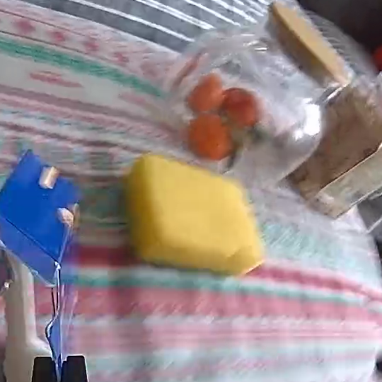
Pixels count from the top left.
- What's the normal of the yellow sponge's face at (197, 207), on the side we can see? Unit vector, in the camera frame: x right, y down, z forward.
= (0.62, -0.48, -0.62)
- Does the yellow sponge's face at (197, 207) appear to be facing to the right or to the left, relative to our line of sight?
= Right.
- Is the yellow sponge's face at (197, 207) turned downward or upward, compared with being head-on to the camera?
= Up.
